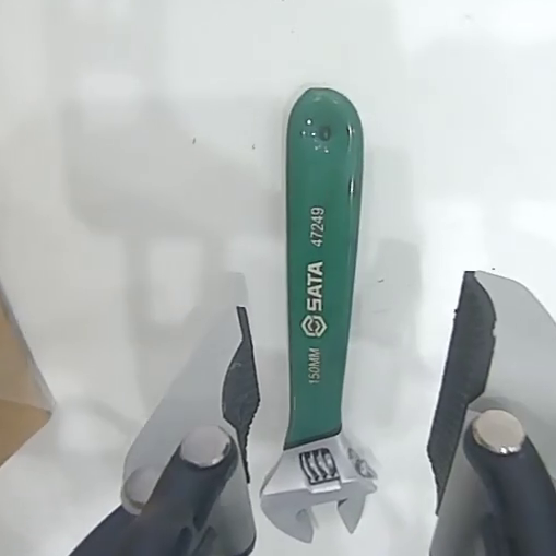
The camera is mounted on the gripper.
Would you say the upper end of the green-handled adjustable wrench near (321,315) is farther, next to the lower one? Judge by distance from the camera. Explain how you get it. Ends: upper (327,88); lower (316,541)
Axis, lower to upper (right, down, forward): [0.00, -0.95, -0.31]
Result: No.
